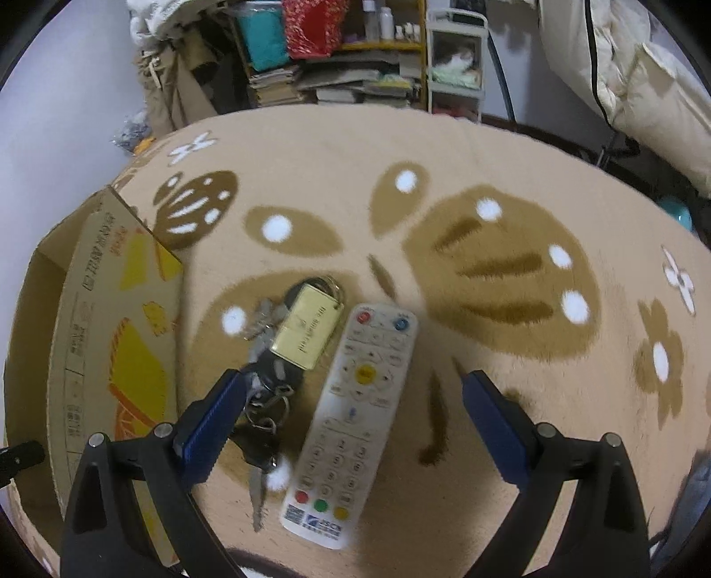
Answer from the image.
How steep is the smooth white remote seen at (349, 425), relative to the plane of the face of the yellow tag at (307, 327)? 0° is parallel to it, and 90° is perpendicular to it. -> 10°.
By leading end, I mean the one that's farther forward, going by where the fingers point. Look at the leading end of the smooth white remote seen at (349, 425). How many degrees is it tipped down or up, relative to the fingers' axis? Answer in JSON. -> {"direction": "up", "degrees": 49}
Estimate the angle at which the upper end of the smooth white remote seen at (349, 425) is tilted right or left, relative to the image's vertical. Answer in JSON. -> {"direction": "right", "degrees": 19}
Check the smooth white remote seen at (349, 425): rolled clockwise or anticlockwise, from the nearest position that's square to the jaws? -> Clockwise.
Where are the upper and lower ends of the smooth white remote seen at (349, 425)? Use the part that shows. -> (388, 305) and (306, 540)
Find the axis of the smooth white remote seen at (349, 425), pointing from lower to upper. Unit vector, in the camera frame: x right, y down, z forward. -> x=0.31, y=-0.84, z=0.44
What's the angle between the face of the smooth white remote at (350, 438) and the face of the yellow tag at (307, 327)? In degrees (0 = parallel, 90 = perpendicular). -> 31°.
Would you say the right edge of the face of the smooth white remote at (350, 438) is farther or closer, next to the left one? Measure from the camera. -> Closer.
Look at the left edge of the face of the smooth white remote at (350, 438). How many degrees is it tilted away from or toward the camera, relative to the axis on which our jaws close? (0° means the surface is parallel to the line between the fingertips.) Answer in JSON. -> {"direction": "away", "degrees": 13}
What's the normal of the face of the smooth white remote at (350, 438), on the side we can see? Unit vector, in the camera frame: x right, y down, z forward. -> x=-0.21, y=-0.51, z=-0.83
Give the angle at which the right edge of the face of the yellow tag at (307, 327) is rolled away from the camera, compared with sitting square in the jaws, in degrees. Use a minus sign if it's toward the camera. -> 12
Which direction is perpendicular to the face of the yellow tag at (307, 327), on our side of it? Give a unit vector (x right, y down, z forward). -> x=0.22, y=-0.21, z=-0.95
